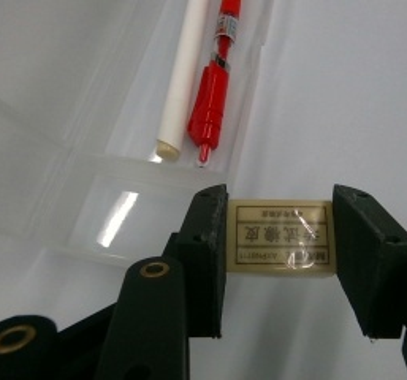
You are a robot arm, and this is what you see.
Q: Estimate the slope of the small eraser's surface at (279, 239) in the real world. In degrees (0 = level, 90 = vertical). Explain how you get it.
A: Normal (right, down, forward): x=-0.11, y=-0.23, z=-0.97
Up: x=-0.14, y=-0.40, z=-0.90
Result: 10°
